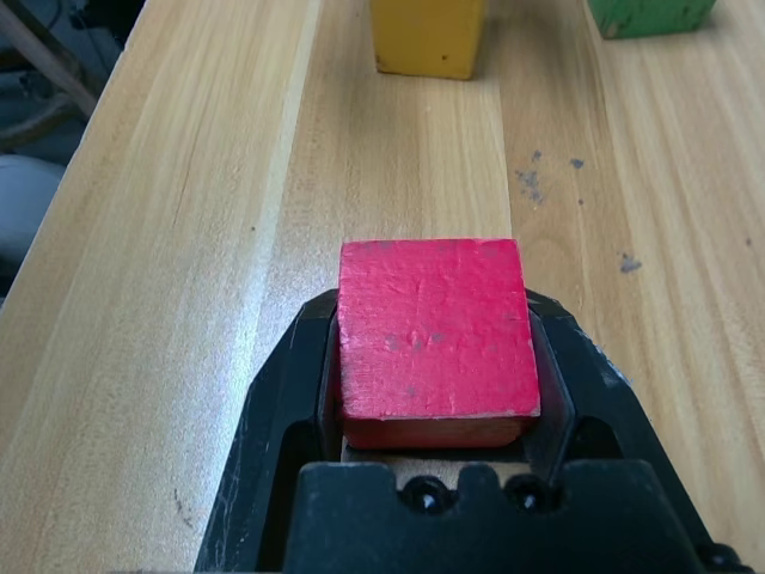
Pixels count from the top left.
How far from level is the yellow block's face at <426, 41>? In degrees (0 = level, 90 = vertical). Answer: 87 degrees
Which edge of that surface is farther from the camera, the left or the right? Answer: the left edge
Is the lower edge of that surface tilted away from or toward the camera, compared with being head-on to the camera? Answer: away
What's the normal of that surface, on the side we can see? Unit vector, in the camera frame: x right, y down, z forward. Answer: [-0.23, 0.84, -0.49]
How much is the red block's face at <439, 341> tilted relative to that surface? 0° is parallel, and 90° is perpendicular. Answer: 85 degrees
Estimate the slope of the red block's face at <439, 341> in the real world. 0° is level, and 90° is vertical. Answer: 2 degrees
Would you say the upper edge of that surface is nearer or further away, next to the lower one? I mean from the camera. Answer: further away
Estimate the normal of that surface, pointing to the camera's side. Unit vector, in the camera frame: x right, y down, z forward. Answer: [-0.05, -0.43, -0.90]
